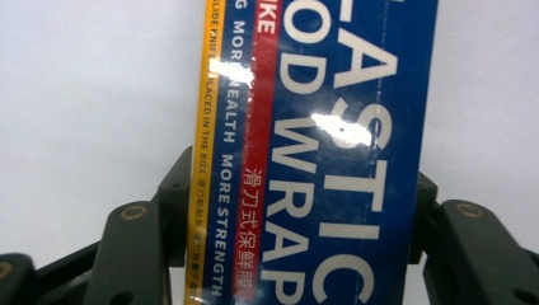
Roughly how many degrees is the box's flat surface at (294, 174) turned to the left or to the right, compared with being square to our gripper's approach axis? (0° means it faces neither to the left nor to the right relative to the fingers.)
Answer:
4 deg left
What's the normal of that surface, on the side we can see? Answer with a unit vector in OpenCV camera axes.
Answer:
x=-0.06, y=0.02, z=-1.00
